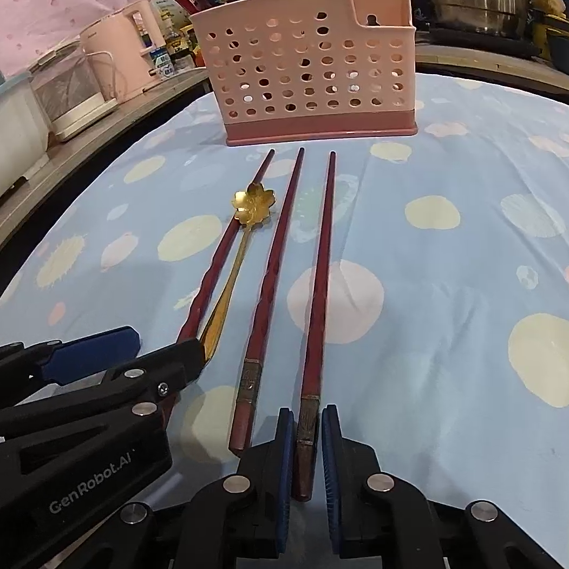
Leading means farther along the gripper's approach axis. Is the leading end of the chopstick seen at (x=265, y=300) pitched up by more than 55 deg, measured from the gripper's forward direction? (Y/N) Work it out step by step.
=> Ends: upper (x=302, y=147); lower (x=236, y=455)
Axis, lower to upper (right, down, forward): x=0.13, y=-0.74, z=0.66
Fingers: x=0.07, y=-0.10, z=0.99
Result: N
